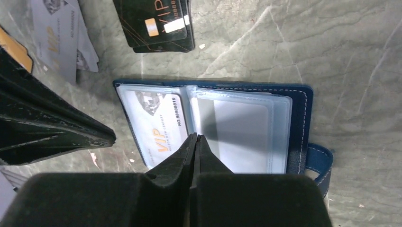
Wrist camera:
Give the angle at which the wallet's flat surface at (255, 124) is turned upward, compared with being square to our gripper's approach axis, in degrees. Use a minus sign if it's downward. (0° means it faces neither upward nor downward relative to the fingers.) 19
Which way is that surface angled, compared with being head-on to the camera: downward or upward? Down
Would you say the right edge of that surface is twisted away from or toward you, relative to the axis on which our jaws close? Toward
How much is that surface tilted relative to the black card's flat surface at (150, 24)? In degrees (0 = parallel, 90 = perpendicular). 1 degree
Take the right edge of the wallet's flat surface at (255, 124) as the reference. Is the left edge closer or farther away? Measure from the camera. Farther away
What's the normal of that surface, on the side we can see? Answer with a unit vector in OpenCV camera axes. x=-0.45, y=0.46, z=-0.76
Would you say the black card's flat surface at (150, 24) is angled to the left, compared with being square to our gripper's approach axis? Yep
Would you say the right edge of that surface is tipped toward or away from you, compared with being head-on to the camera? Toward
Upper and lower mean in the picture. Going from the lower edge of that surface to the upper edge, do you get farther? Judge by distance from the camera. Nope
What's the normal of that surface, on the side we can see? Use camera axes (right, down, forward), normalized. x=-0.45, y=0.48, z=-0.76
